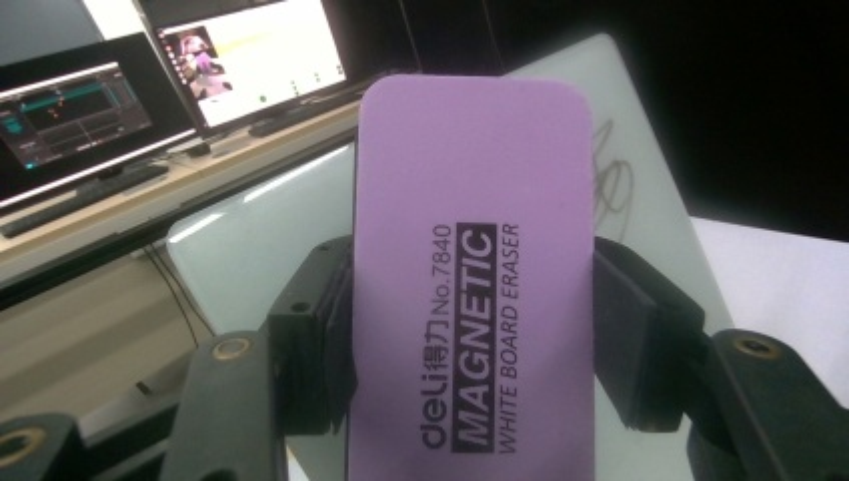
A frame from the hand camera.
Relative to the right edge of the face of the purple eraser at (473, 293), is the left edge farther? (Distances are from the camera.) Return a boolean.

false

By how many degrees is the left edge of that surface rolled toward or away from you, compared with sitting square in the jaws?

5° toward

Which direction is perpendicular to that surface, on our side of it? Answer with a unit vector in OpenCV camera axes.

x=0.09, y=-0.04, z=-0.99

